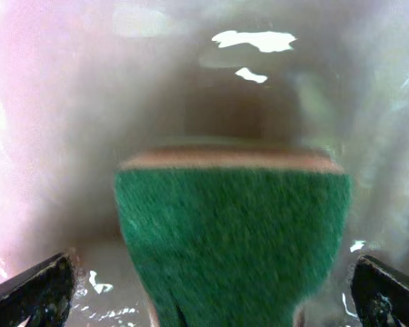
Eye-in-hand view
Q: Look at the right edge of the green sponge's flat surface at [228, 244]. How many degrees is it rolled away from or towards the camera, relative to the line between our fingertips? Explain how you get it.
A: Normal (right, down, forward): x=-0.06, y=0.23, z=-0.97
Line between the fingertips: x=1.00, y=0.01, z=-0.03
Result: 2° towards
